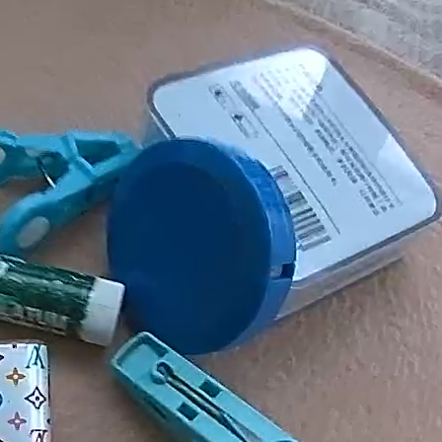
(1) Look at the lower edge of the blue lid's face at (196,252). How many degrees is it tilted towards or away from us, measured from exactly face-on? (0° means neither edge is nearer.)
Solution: Away by 8°.
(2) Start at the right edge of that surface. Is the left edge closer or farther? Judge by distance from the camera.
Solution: Farther.
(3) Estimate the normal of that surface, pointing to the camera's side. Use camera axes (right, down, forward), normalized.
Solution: x=-0.54, y=0.08, z=-0.84
